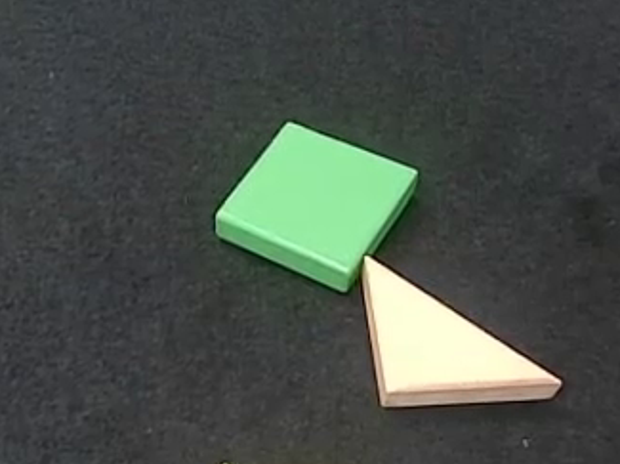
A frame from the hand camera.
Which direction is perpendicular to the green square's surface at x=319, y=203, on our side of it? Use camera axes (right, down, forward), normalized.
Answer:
[0.05, -0.63, -0.78]
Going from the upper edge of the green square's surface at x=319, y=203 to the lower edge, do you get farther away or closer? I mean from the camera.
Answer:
closer
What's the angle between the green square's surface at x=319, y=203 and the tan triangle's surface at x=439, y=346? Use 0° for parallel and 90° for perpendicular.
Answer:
2°
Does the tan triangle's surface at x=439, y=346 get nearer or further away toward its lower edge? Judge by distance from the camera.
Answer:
nearer
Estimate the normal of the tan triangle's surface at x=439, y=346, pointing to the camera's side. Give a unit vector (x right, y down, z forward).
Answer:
[0.07, -0.60, -0.80]
